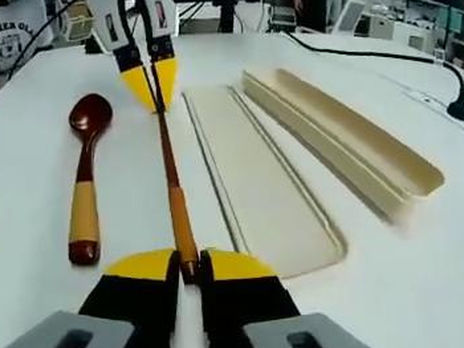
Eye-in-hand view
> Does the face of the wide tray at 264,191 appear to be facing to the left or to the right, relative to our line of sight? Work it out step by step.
Normal (right, down, forward): [0.07, -0.79, -0.61]
Result: to the right
